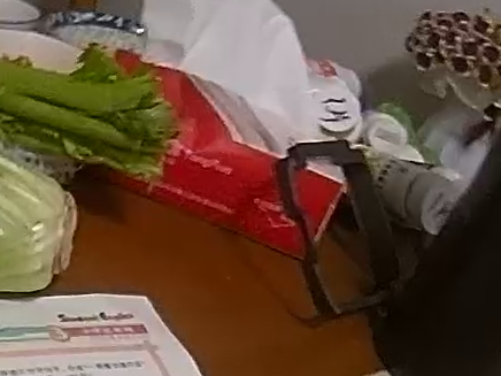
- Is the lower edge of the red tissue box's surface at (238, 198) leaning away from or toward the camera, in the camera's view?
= Away
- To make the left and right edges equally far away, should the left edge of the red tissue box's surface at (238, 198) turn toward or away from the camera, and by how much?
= Turn it 5° toward the camera
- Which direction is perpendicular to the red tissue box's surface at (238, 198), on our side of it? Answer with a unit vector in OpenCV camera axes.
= (-0.06, 0.52, -0.85)
